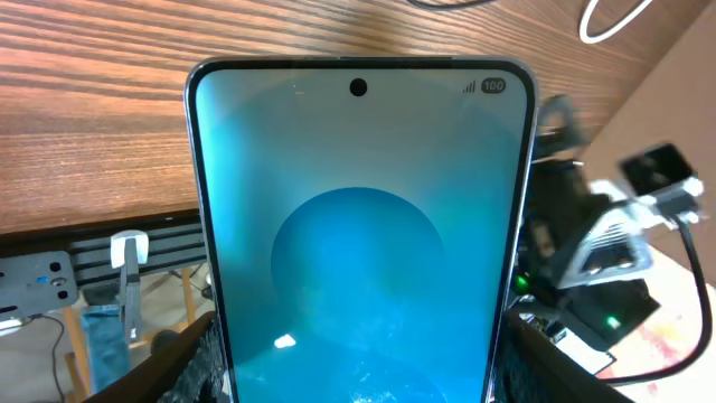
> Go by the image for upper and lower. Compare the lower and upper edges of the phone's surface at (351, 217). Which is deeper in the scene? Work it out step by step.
Normal (right, down, forward): x=0.01, y=0.31, z=-0.95
Result: Lower.
